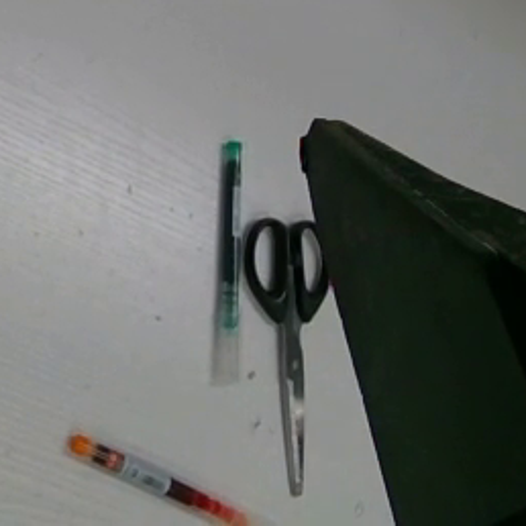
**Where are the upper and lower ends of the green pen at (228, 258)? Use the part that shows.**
(231, 141) and (225, 383)

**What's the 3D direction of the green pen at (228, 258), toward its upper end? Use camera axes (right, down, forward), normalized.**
[0.04, -1.00, 0.07]

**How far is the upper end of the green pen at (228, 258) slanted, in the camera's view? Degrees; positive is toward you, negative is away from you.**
-4

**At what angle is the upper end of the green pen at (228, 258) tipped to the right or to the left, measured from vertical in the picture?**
1° to the right.

